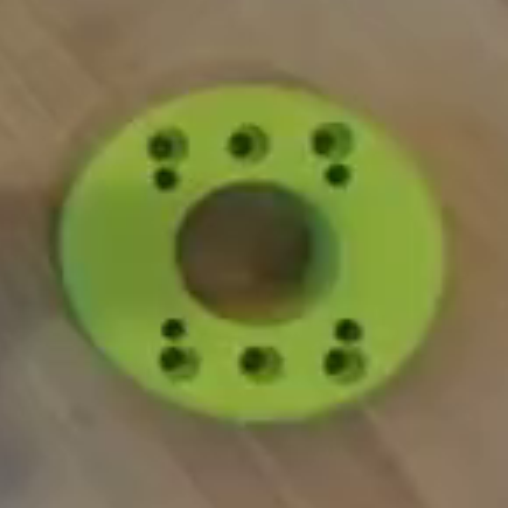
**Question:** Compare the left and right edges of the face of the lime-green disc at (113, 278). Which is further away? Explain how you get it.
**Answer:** Normal (right, down, forward): [0.29, 0.03, -0.96]
Result: the right edge

